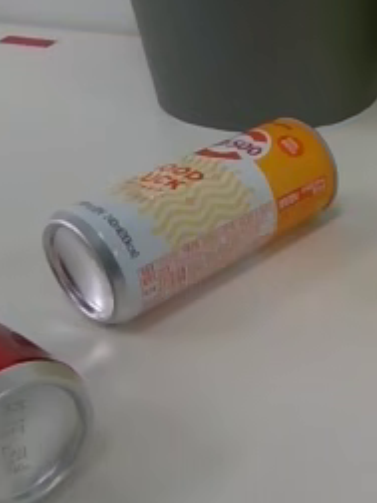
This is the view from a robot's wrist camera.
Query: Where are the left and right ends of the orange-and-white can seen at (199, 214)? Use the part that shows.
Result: (60, 284) and (329, 150)
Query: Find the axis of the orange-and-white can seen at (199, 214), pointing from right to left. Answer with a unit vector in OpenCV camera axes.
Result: [-0.75, 0.43, -0.50]
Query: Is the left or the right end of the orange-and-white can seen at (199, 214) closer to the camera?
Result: Left.
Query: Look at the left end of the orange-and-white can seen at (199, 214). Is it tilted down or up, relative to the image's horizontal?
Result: Down.
